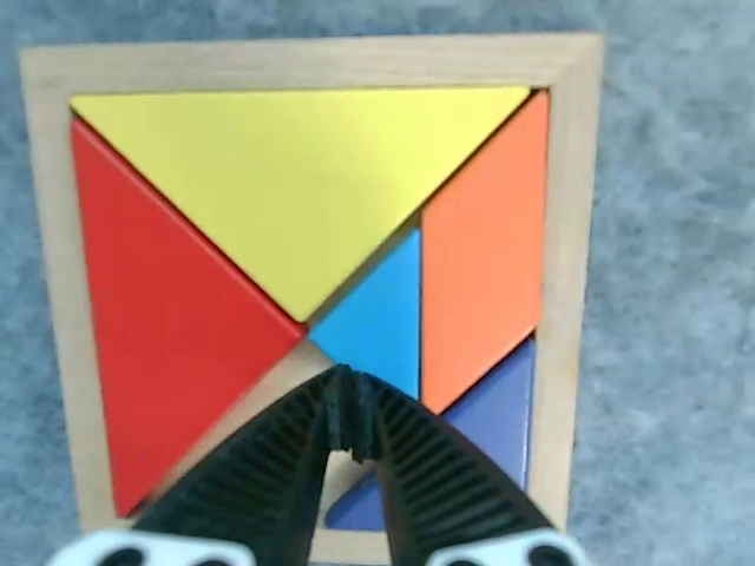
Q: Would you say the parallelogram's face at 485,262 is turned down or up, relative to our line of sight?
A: Down.
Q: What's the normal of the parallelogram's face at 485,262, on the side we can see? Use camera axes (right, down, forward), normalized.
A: [-0.06, 0.18, -0.98]
